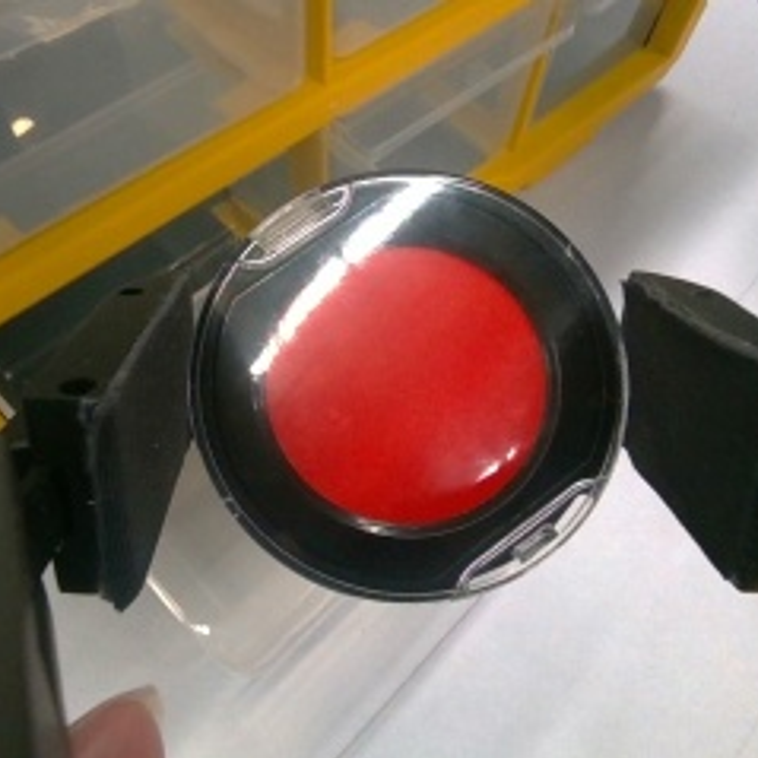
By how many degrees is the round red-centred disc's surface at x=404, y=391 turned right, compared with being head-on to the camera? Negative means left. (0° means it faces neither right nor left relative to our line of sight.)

5

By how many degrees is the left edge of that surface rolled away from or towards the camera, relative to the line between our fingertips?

Towards the camera by 1 deg

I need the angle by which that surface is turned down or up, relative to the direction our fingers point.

Up by 28 deg

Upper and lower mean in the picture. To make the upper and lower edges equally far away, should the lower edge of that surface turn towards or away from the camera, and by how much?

Turn it away from the camera by 9 deg

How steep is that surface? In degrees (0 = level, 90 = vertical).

20 deg

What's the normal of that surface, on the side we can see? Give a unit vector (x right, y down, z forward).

(0.04, -0.18, -0.98)

